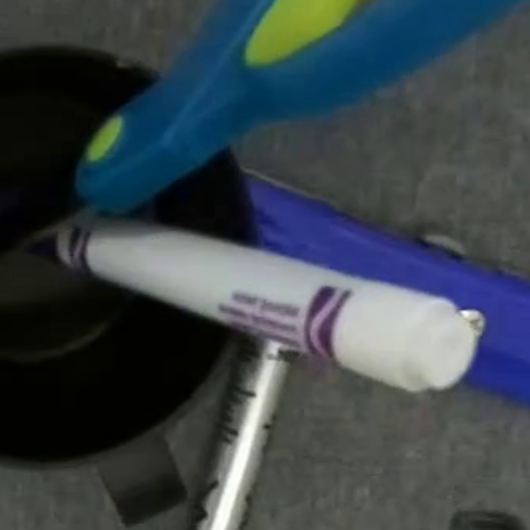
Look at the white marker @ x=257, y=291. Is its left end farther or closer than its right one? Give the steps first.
Ends: left x=60, y=226; right x=471, y=362
Axis, right to left (right, down, forward): [-0.72, -0.24, 0.65]
Result: Farther.
